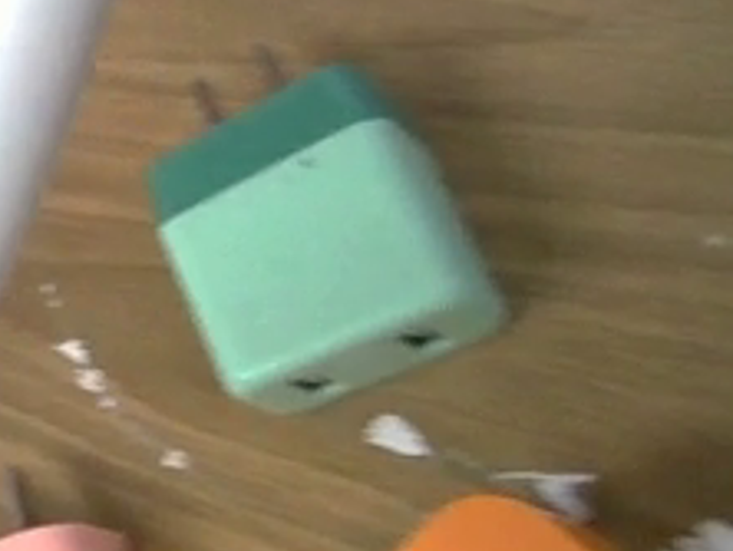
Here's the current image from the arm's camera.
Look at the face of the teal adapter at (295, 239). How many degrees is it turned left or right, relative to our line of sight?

23 degrees left.

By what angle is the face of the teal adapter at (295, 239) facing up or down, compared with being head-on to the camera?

14 degrees up.

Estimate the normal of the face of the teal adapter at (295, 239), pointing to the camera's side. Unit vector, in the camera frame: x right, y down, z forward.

[-0.33, -0.21, -0.92]

